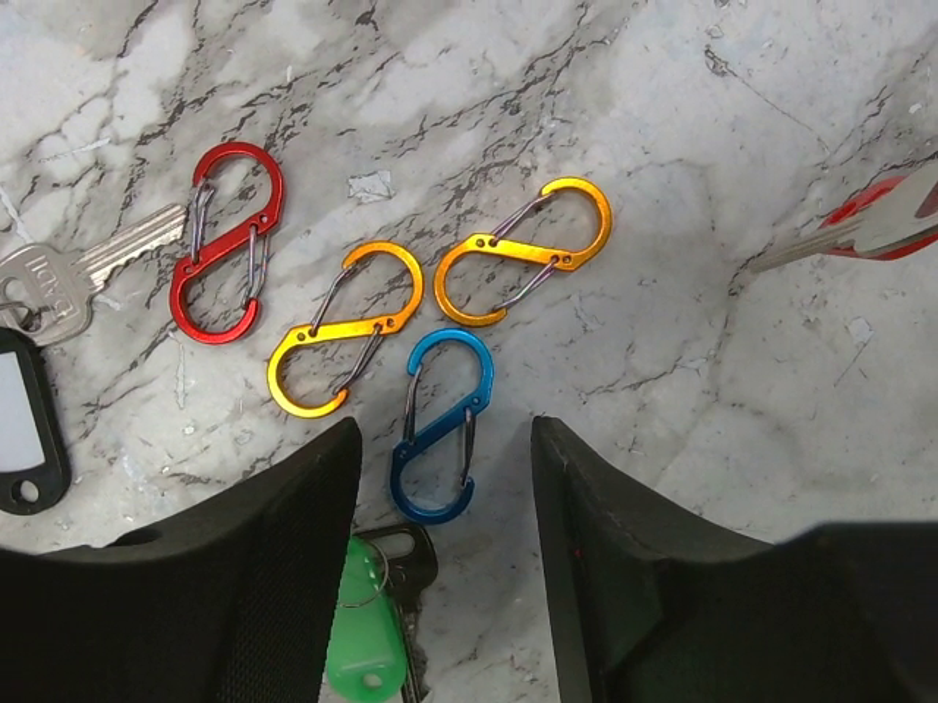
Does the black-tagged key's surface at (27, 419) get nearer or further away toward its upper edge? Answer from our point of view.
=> Nearer
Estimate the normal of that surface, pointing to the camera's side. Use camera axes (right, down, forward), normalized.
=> x=-0.05, y=0.09, z=-0.99
